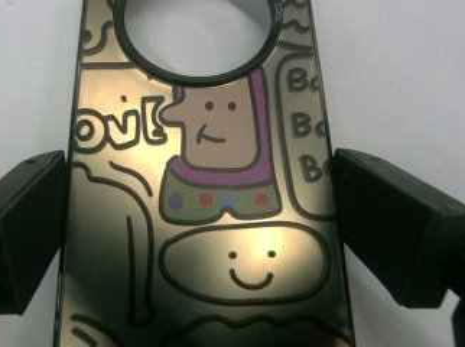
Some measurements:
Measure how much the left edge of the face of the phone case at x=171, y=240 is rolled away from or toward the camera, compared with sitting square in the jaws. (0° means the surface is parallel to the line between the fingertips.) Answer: 0°
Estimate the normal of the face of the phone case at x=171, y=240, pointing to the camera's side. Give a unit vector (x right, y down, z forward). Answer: [0.19, -0.26, -0.95]
